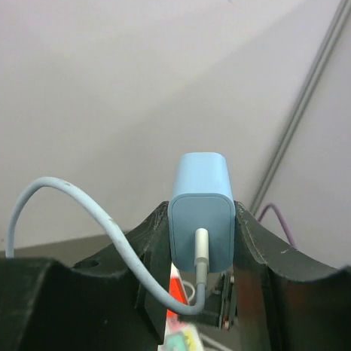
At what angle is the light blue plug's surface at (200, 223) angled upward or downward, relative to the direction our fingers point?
32° up
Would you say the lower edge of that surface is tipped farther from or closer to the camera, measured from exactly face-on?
Farther
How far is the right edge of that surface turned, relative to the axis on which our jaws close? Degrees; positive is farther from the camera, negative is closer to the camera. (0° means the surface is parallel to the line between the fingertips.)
2
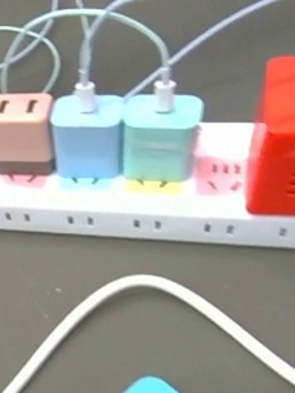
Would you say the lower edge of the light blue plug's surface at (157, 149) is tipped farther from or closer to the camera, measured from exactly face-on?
Farther
